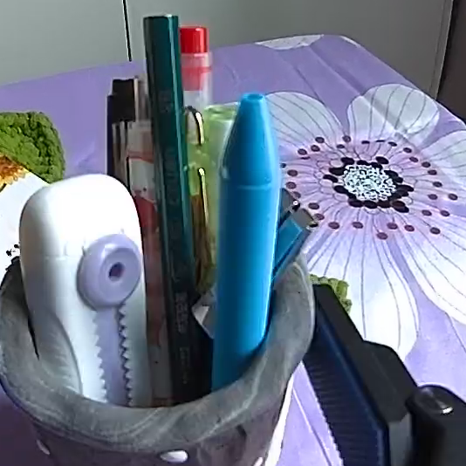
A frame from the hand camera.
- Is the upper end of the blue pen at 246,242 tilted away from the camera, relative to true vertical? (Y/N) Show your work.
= Ends: upper 255,93; lower 232,391
Axis, lower to upper (right, down, forward): [0.05, -0.83, -0.56]
Up: [0.03, -0.73, -0.68]
Result: Y
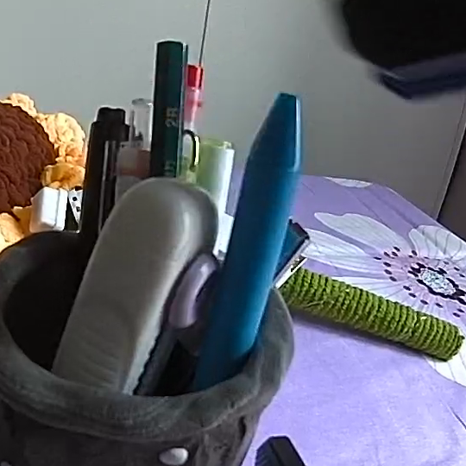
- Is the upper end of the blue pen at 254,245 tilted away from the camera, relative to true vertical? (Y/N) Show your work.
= Ends: upper 288,94; lower 213,396
Axis, lower to upper (right, down, forward): [0.23, -0.94, -0.25]
Up: [0.21, -0.89, -0.40]
Result: Y
